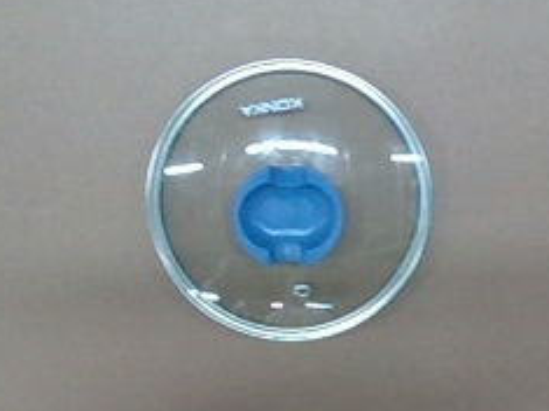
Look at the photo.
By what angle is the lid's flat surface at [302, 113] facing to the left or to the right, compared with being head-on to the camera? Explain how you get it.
Normal (right, down, forward): [-0.06, 0.13, -0.99]
Result: 2° left

